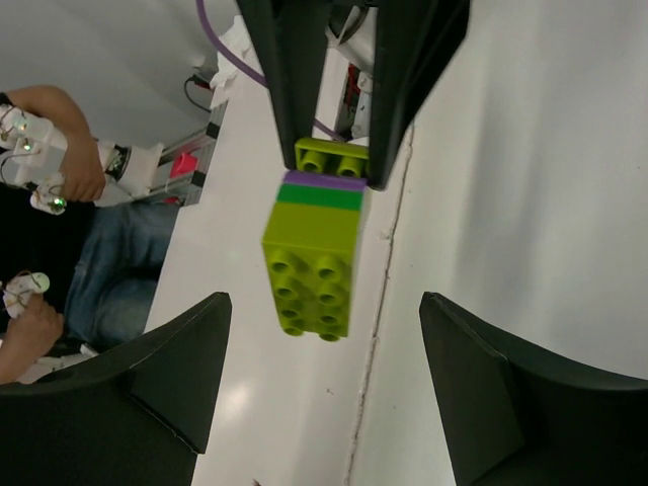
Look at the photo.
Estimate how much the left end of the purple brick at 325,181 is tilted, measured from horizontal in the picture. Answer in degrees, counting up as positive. 6
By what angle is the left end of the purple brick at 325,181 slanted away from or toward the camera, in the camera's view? Away by 8°.
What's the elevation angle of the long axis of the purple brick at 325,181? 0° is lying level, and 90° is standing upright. 42°.
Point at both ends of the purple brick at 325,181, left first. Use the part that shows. 284,176 and 366,185
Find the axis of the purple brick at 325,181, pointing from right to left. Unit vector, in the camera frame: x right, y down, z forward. x=-0.99, y=-0.12, z=0.12
